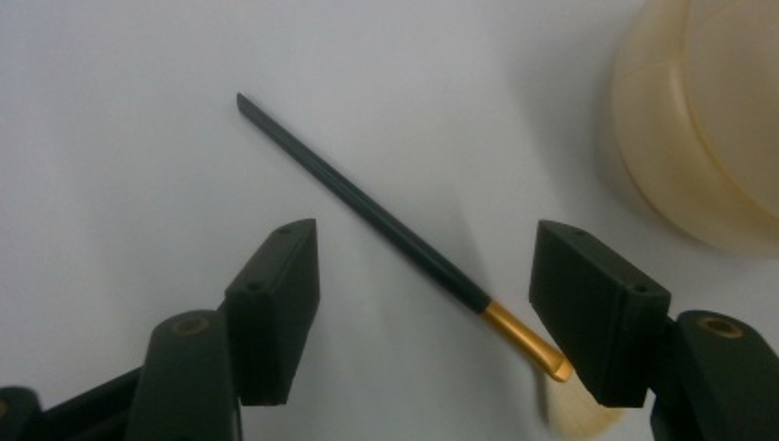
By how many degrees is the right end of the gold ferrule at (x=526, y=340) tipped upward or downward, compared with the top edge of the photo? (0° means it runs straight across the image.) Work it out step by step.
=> Ends: right (x=570, y=376); left (x=486, y=308)
Result: 39 deg downward
